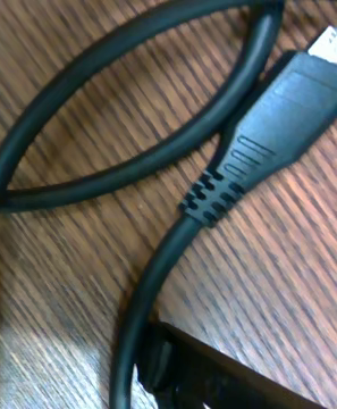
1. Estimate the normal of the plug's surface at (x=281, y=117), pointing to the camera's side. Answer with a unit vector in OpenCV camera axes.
(0.19, 0.20, -0.96)
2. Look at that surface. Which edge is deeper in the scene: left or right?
The right edge.
